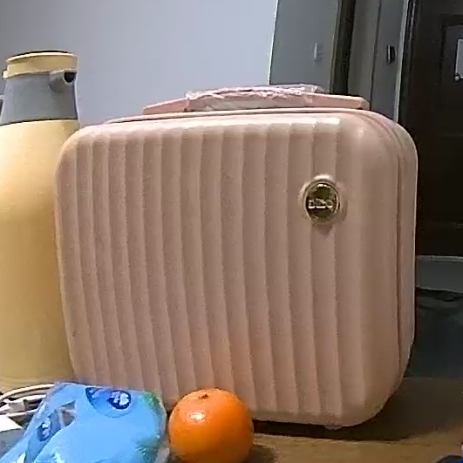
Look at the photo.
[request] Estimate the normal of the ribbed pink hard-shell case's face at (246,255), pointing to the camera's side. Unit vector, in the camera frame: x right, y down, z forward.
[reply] (-0.42, 0.15, -0.89)
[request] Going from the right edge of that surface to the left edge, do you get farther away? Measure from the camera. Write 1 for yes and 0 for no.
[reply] 1
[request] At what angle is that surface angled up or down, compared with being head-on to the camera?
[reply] down by 12°
